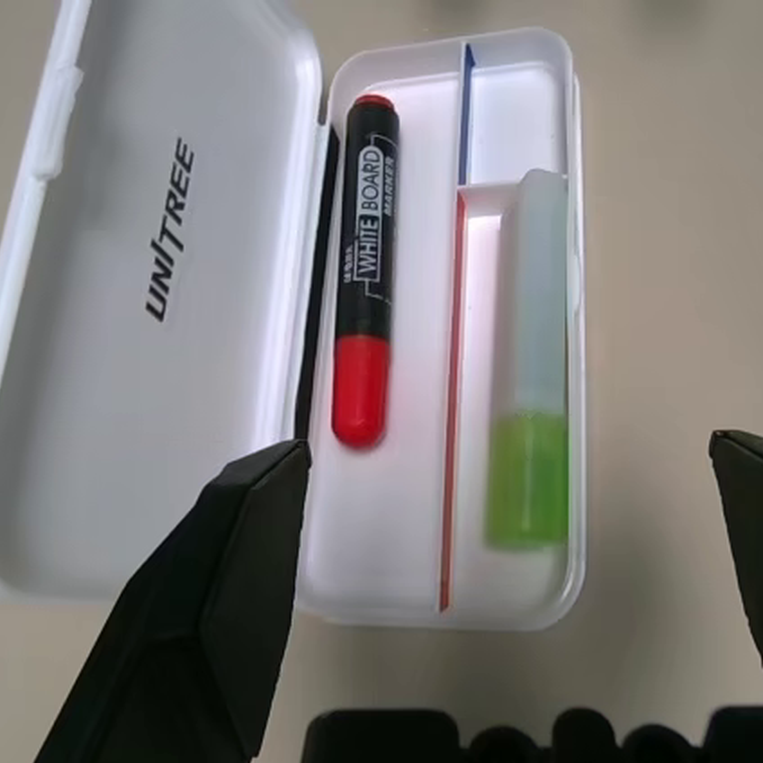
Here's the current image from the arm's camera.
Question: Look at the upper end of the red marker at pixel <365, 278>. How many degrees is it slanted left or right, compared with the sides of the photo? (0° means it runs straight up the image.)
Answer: 3 deg right

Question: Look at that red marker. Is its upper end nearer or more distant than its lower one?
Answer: More distant

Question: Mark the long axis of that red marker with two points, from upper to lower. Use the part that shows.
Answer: <373, 94> and <358, 447>

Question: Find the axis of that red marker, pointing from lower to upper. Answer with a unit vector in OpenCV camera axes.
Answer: x=0.04, y=-0.94, z=0.35

